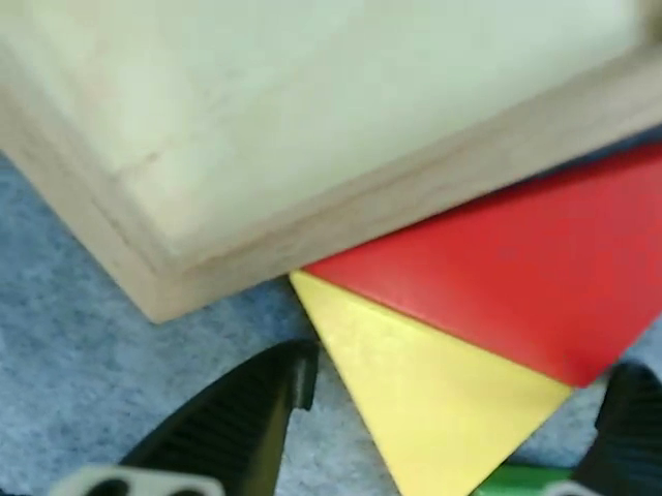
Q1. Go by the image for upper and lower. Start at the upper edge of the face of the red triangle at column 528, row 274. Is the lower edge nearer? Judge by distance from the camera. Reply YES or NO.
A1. NO

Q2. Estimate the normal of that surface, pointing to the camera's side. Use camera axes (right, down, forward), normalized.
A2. x=-0.11, y=0.43, z=-0.90

